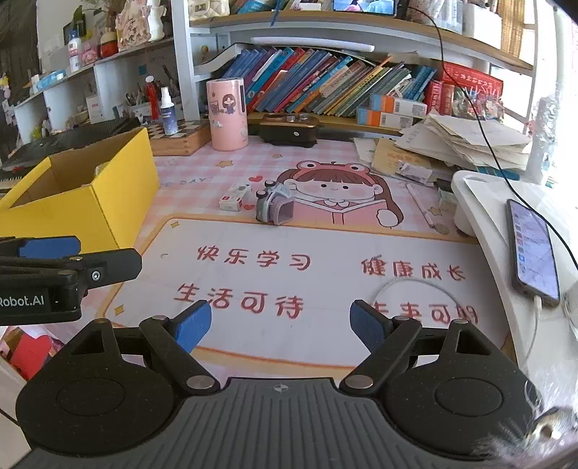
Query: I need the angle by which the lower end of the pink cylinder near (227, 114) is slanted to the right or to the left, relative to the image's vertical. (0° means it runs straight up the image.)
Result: 5 degrees right.
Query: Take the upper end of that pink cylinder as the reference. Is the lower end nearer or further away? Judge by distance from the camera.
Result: Further away.
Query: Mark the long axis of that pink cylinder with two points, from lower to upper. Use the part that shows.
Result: (231, 151) and (224, 78)
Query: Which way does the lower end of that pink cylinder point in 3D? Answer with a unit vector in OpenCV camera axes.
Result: (0.00, 0.78, 0.63)
